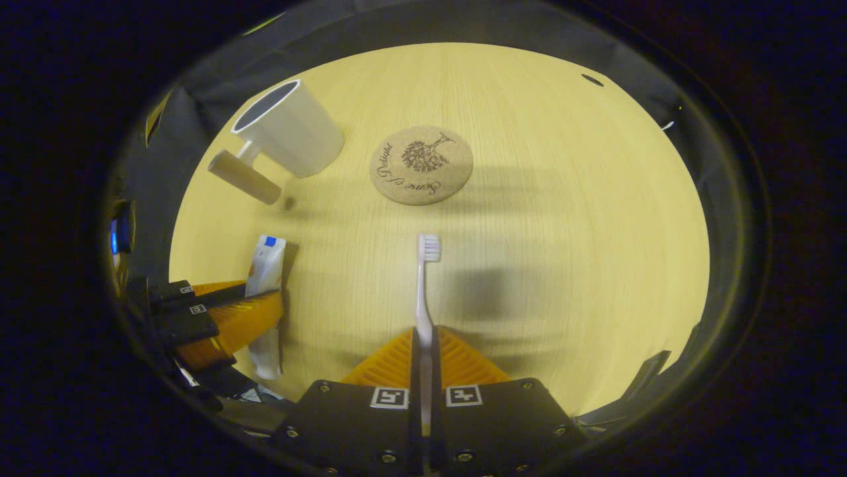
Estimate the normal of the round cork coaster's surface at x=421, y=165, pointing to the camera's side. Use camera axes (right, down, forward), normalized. [-0.12, -0.23, -0.97]
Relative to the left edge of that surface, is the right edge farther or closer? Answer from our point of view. Closer
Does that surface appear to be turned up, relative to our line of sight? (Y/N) Y
